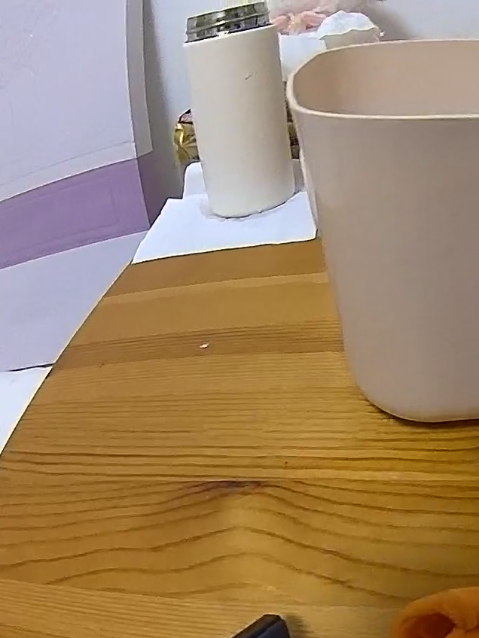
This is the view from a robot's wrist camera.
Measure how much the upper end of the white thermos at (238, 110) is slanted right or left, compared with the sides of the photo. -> 8° left
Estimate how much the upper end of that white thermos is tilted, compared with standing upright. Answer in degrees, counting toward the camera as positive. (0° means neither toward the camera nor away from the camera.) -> 1
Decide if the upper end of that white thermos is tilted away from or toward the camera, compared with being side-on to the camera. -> toward the camera
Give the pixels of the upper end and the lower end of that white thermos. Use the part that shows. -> (226, 8) and (254, 214)
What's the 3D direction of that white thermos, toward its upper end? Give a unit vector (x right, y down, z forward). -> (-0.23, -0.82, -0.53)
